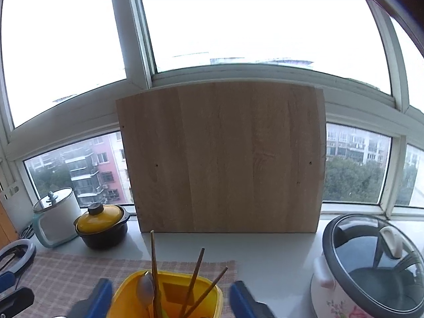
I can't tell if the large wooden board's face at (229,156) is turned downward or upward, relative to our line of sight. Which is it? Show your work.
Normal (right, down, forward): (-0.05, 0.17, -0.98)
Result: Down
